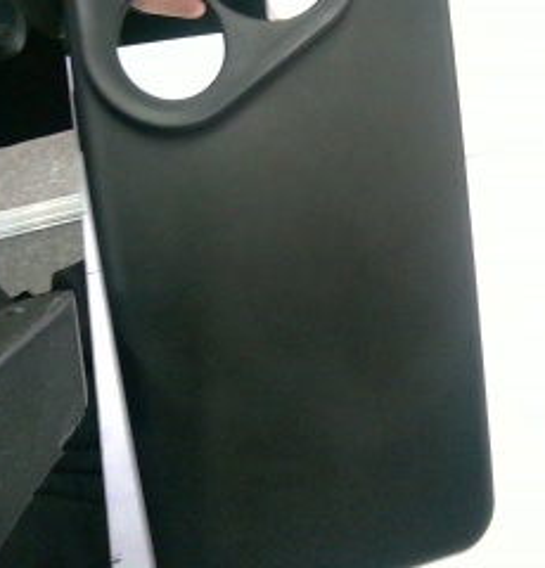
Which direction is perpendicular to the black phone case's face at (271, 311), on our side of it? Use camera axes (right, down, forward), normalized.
(0.10, 0.09, -0.99)
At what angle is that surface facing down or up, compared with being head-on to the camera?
down by 8°
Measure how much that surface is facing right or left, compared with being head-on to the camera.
right by 5°
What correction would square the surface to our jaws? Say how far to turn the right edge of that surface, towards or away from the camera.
turn it towards the camera by 7°
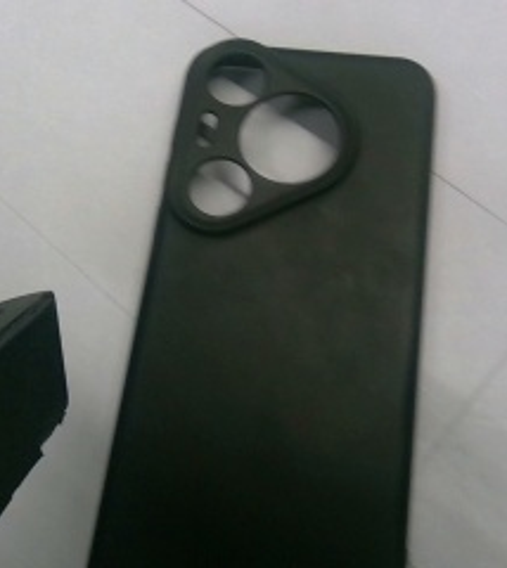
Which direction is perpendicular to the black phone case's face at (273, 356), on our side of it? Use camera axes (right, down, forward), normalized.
(-0.08, -0.22, -0.97)
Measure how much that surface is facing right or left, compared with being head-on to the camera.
left by 2°
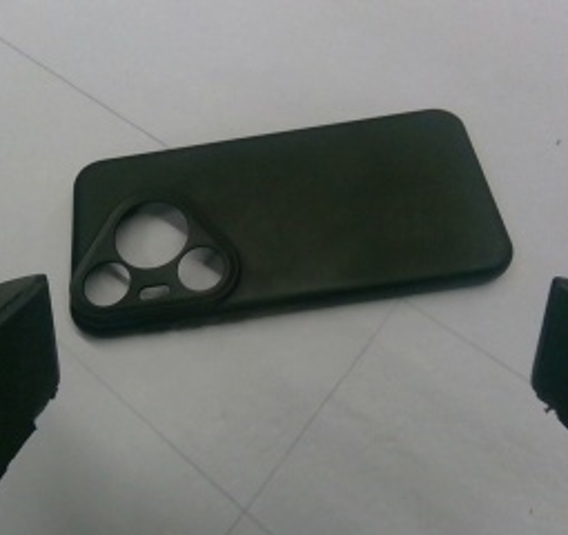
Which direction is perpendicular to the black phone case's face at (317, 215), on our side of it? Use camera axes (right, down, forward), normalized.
(0.00, -0.41, -0.91)
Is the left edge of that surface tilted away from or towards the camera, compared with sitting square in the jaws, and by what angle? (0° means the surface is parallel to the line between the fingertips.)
away by 4°
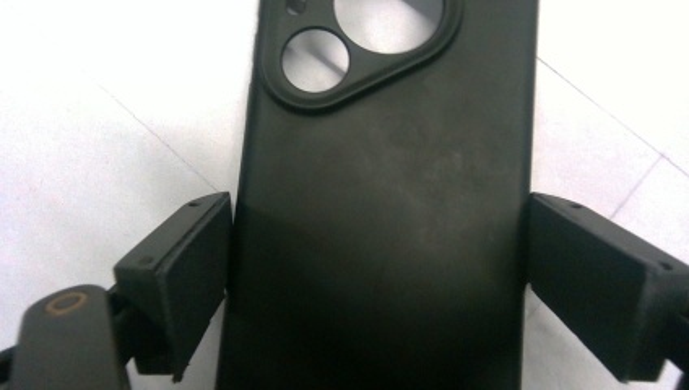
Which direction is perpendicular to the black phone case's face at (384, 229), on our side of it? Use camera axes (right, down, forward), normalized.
(-0.03, -0.06, -1.00)
